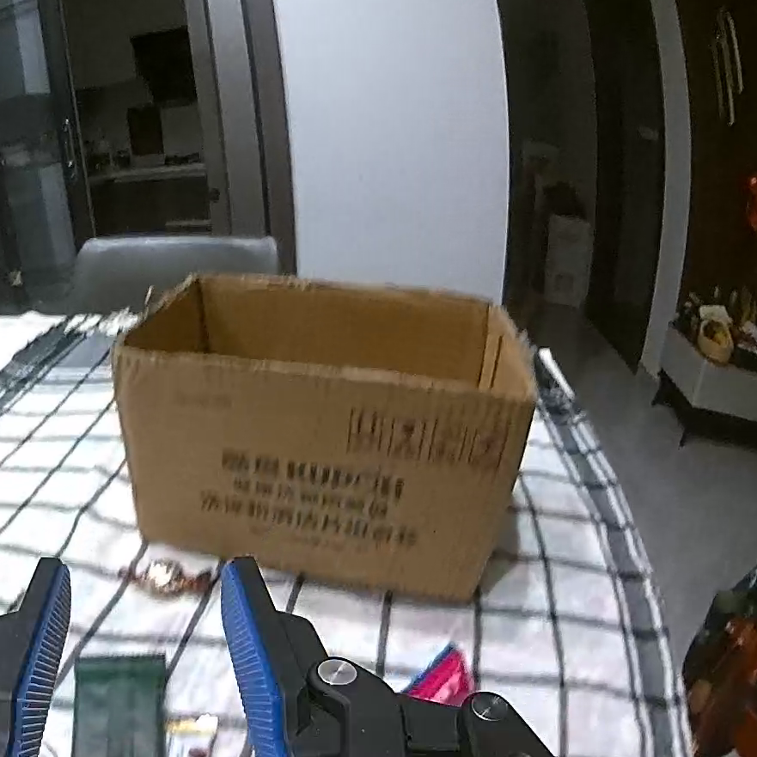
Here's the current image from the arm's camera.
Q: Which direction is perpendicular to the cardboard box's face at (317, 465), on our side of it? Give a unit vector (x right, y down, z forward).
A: x=-0.08, y=0.46, z=-0.89
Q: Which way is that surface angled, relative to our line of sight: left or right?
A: Left.
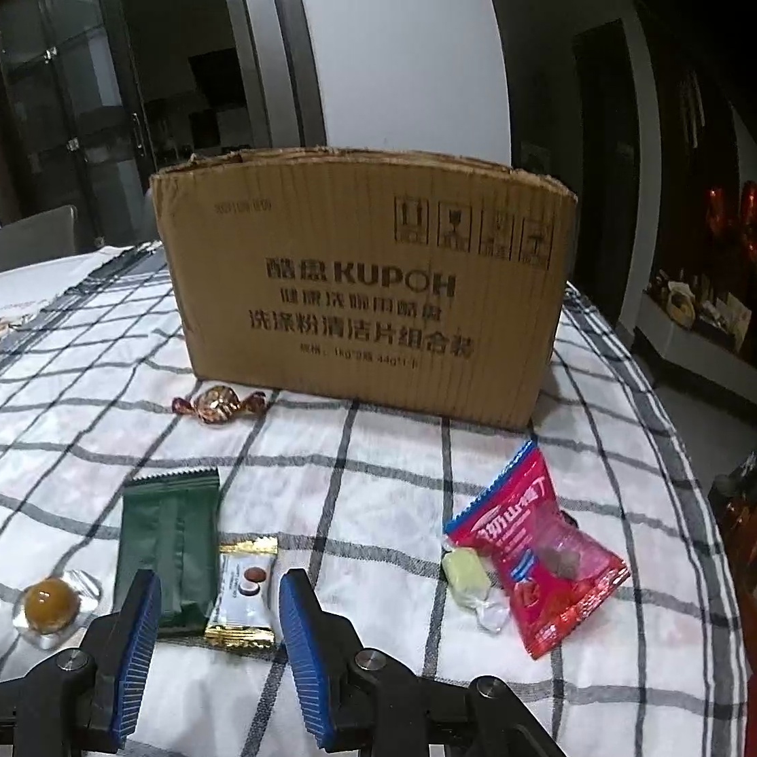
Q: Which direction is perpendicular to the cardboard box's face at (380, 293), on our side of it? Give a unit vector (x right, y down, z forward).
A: x=-0.14, y=0.56, z=-0.82
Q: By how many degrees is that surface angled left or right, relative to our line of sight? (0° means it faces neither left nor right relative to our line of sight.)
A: 7° left.
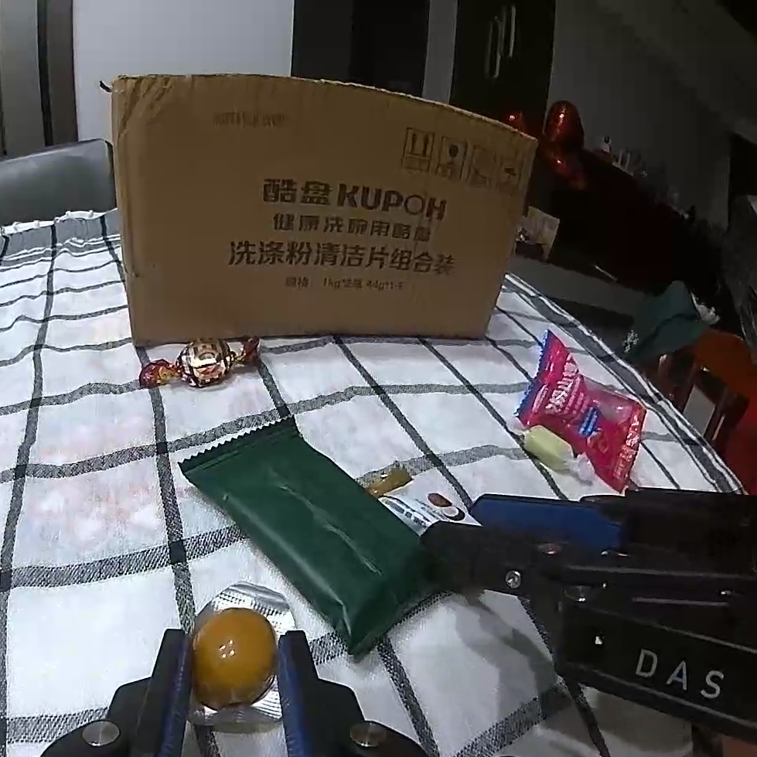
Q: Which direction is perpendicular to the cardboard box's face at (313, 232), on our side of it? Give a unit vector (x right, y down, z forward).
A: x=0.39, y=0.57, z=-0.72
